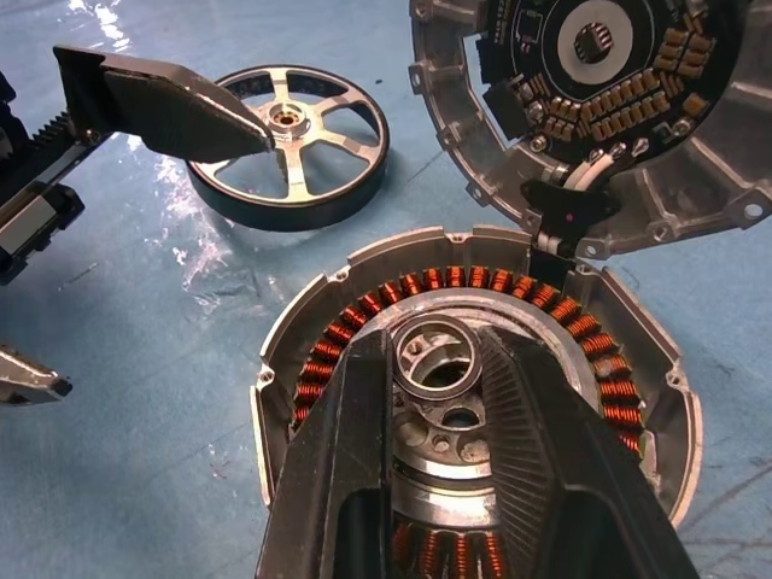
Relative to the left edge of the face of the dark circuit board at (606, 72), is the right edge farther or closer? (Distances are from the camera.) Closer
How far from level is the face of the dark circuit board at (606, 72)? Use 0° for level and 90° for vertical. 82°
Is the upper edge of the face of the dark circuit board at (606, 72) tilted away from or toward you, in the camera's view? Toward
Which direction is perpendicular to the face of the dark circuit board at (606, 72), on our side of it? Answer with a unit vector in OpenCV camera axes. (-0.67, 0.53, -0.52)
